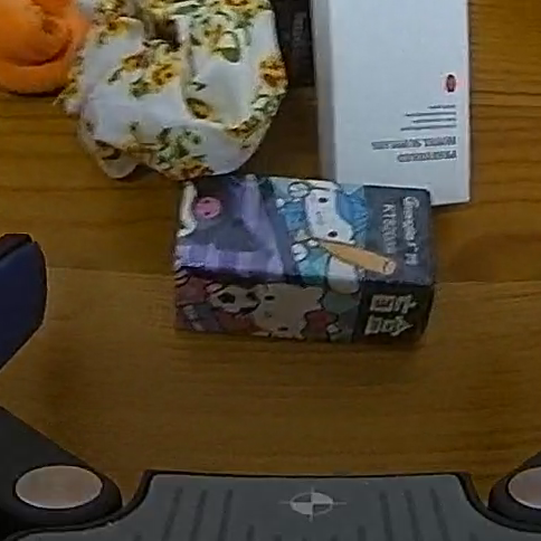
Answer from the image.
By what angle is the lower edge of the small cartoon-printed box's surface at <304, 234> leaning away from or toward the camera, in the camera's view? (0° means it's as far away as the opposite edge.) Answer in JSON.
{"direction": "toward", "degrees": 31}

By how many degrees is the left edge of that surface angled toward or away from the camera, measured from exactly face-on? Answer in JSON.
{"direction": "toward", "degrees": 4}

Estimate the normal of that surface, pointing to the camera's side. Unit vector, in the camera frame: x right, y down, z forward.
(0.03, -0.48, -0.88)

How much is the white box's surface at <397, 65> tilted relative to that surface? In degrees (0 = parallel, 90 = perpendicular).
44 degrees

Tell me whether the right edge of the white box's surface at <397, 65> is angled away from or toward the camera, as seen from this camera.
Away

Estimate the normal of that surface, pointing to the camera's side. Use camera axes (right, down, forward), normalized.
(0.09, 0.27, -0.96)

